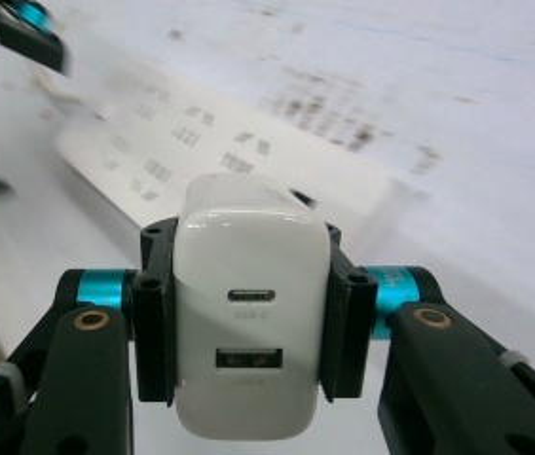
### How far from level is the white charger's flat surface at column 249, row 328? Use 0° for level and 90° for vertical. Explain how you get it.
Normal (right, down, forward): [0.15, 0.24, -0.96]
Up: [-0.33, -0.36, -0.87]
Result: 45°

